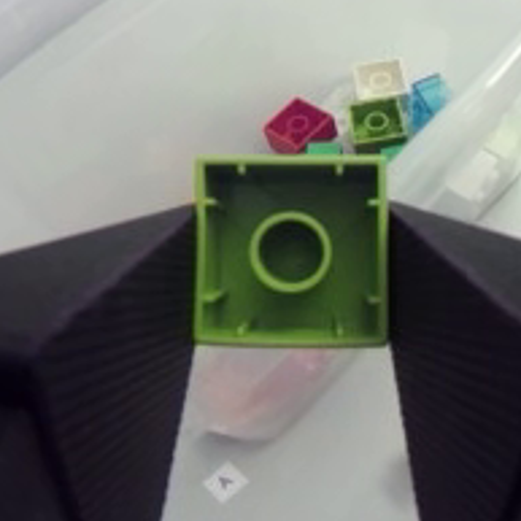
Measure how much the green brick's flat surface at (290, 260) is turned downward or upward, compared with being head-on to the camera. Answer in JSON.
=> {"direction": "up", "degrees": 3}
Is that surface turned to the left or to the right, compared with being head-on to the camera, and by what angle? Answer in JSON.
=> {"direction": "left", "degrees": 5}
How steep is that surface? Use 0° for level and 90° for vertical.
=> 24 degrees
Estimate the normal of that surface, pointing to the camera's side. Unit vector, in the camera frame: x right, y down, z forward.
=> x=-0.13, y=-0.05, z=-0.99
